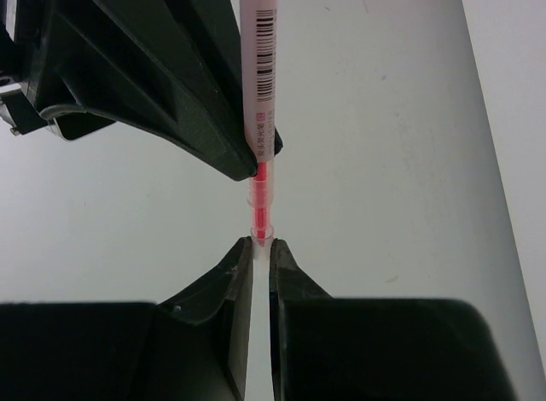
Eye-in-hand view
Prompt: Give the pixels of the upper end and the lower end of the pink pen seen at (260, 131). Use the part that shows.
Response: (258, 0) and (262, 245)

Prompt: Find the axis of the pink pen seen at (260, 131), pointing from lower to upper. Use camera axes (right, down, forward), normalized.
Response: (0.01, -0.74, -0.67)

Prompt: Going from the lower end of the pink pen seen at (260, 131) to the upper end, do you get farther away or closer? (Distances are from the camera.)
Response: Closer

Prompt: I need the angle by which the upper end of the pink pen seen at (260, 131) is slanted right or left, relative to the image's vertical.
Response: Left by 1 deg

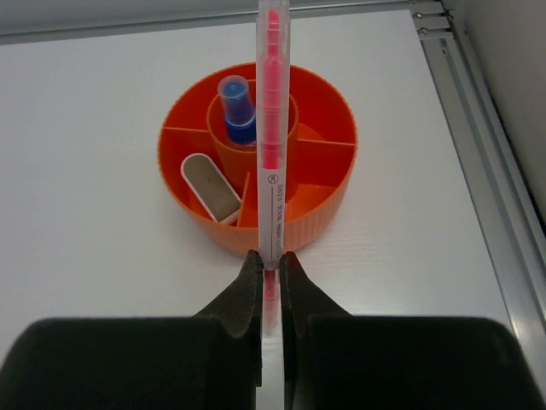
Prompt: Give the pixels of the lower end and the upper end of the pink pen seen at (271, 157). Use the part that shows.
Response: (269, 297) and (274, 0)

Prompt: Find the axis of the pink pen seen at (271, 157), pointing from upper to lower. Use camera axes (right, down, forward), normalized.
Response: (-0.02, 0.87, 0.49)

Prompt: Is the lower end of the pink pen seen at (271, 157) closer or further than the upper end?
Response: Further

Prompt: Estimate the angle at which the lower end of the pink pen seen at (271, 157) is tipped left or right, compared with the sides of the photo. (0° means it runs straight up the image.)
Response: Left by 1 deg

